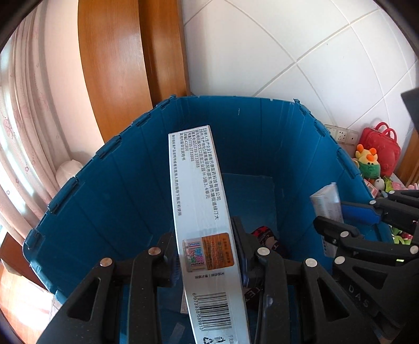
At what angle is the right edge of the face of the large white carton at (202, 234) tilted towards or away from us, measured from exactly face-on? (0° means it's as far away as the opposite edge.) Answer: 7° towards us
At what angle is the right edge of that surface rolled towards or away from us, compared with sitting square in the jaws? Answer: 6° towards us
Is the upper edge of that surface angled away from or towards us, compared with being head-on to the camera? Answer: Away from us
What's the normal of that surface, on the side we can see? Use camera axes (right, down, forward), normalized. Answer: x=-0.08, y=-0.50, z=-0.86
